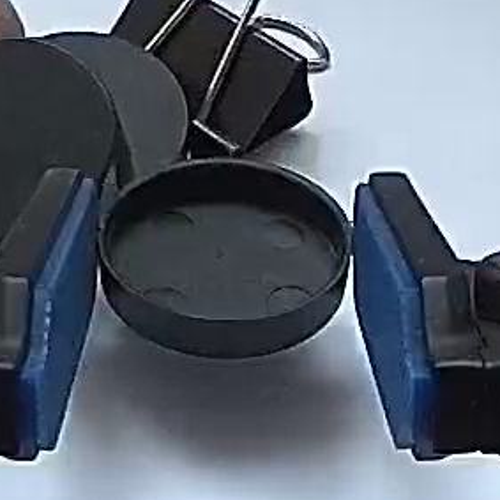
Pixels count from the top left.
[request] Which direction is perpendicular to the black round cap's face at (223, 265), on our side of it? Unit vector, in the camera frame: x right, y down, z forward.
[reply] (0.07, -0.70, -0.71)
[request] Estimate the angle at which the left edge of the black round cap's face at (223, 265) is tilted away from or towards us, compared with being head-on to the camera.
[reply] 5° towards
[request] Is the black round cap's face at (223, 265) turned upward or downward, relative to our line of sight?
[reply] up
